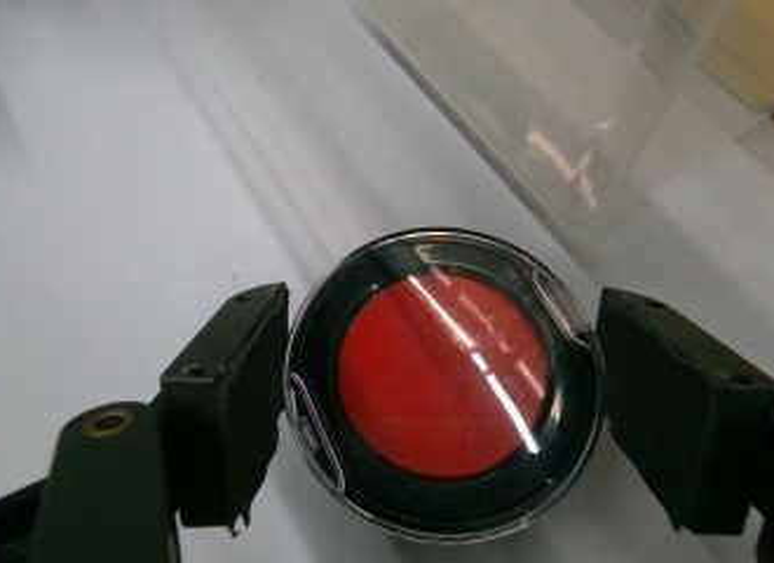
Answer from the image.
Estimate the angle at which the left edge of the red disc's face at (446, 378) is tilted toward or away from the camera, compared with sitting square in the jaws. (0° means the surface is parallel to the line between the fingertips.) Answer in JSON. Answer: {"direction": "away", "degrees": 3}
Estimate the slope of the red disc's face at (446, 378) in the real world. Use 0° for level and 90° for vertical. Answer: 2°
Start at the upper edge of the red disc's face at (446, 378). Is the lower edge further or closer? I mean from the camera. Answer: closer
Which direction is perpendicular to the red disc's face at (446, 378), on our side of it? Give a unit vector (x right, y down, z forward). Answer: (-0.04, -0.37, -0.93)
